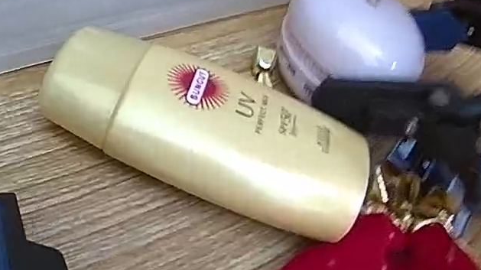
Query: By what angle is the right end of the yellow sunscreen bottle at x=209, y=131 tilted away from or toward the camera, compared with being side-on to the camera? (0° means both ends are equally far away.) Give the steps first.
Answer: Ends: right x=363, y=203; left x=48, y=64
Axis, left to right (right, down, forward): (0.92, 0.39, 0.09)
Result: Away by 1°.
